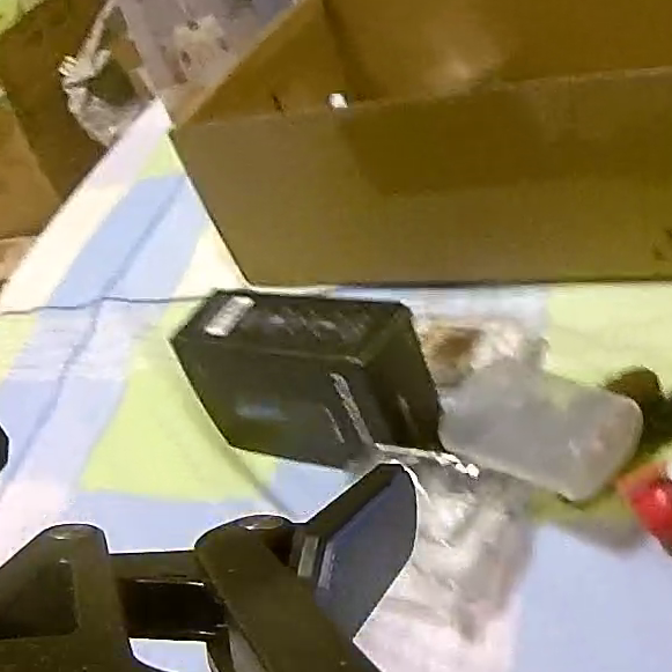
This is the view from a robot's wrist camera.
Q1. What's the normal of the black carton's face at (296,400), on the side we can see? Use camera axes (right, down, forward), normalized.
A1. [-0.51, 0.61, -0.61]

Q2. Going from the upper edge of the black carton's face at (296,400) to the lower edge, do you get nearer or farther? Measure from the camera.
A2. farther

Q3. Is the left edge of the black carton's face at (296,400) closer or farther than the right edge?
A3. farther

